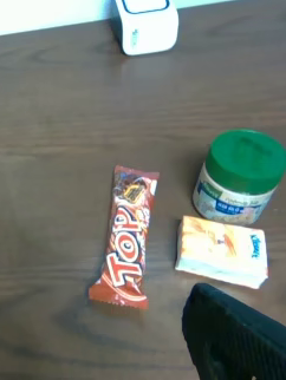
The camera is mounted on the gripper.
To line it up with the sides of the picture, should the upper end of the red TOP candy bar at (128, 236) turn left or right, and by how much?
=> turn it left by 7°
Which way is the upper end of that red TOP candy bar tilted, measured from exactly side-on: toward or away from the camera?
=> away
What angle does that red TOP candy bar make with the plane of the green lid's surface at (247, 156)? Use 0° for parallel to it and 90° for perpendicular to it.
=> 1°
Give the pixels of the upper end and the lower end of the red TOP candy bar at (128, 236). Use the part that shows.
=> (136, 169) and (118, 306)
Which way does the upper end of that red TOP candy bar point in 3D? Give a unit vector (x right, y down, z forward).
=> [0.09, -0.79, 0.61]
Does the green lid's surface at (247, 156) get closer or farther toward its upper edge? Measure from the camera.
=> farther
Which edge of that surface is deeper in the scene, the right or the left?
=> right
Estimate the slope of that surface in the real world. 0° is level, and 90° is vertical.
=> 4°
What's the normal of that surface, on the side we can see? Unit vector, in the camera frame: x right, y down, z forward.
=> [0.09, -0.59, -0.81]
